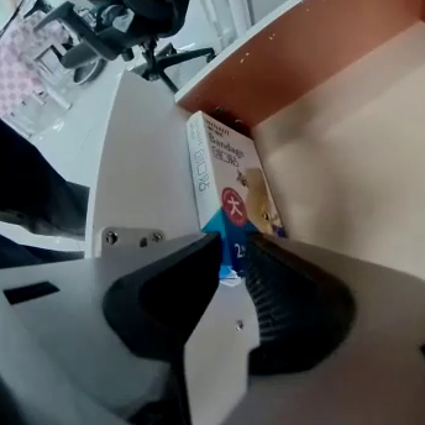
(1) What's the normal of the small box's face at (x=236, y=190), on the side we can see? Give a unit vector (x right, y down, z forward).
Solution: [0.63, -0.25, -0.73]
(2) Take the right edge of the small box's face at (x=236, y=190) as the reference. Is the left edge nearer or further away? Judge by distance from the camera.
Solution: nearer
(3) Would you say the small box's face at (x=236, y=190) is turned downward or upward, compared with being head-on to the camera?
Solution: upward
